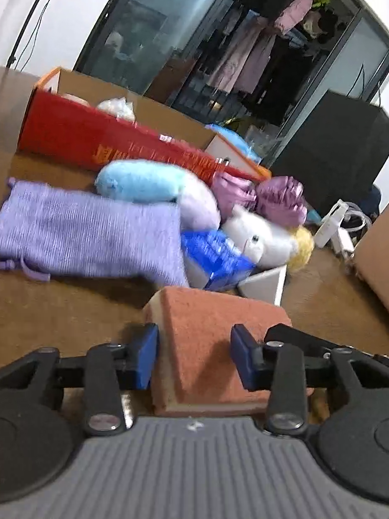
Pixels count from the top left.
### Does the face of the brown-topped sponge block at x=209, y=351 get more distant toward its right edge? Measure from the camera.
yes

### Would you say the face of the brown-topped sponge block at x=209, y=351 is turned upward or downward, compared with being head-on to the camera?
up

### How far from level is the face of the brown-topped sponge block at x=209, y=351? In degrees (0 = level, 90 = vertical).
12 deg

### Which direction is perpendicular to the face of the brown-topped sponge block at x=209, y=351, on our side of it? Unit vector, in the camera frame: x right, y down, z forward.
(0.45, -0.61, -0.65)

